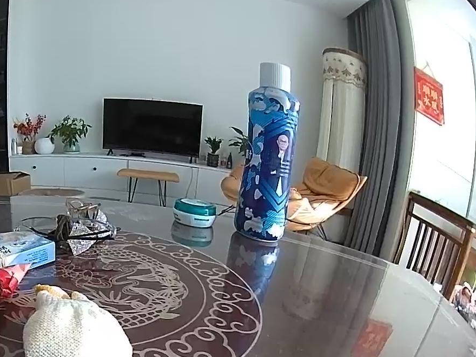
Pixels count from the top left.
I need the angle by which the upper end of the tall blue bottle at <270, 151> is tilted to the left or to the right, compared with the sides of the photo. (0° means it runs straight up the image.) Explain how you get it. Ends: upper <277, 63>; lower <256, 239>
Result: To the right by 7 degrees.
